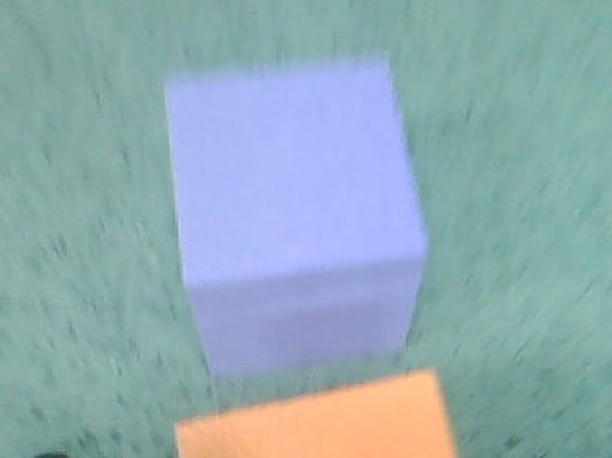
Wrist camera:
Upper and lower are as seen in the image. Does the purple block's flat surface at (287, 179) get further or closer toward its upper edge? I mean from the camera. further
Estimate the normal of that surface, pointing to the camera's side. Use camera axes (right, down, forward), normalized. [-0.01, -0.50, -0.87]
